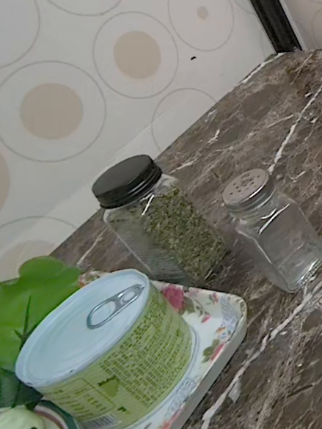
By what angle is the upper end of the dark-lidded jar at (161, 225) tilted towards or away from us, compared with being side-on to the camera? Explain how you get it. Ends: upper (112, 166); lower (207, 281)
Axis, lower to upper (right, down, forward): [-0.55, -0.73, -0.41]
Result: towards by 25°
